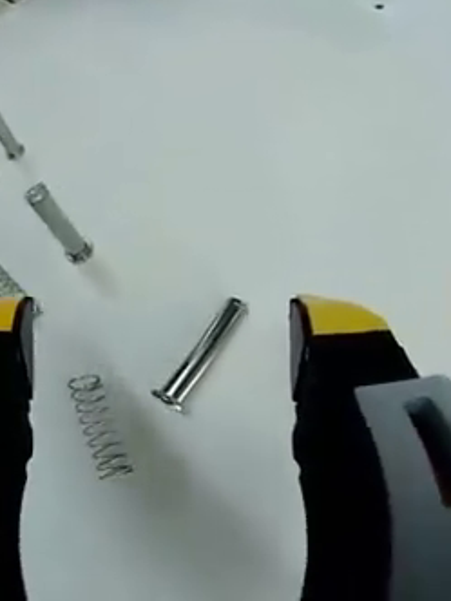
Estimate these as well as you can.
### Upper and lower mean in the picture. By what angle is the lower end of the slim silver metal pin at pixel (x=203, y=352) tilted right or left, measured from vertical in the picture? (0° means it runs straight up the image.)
Left by 35°.

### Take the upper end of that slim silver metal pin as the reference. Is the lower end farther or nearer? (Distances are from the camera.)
Nearer.

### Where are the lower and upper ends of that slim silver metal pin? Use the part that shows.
(x=165, y=403) and (x=238, y=299)

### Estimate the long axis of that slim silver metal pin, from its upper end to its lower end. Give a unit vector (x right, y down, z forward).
[-0.51, 0.80, -0.31]

